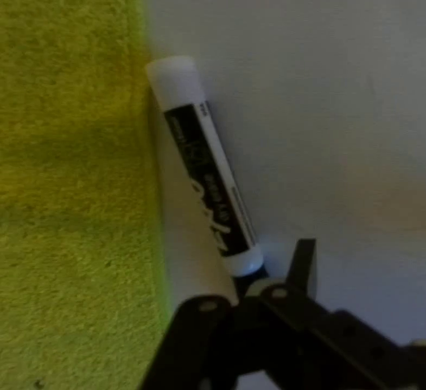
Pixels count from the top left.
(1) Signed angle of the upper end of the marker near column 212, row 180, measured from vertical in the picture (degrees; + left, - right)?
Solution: 21
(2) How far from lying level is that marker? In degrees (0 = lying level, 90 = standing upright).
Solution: 1 deg.
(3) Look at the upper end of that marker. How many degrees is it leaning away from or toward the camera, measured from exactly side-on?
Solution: 7 deg toward the camera.
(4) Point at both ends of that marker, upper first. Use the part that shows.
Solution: column 164, row 58 and column 256, row 291
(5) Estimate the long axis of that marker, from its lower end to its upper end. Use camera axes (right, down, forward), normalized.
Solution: [-0.35, -0.93, -0.15]
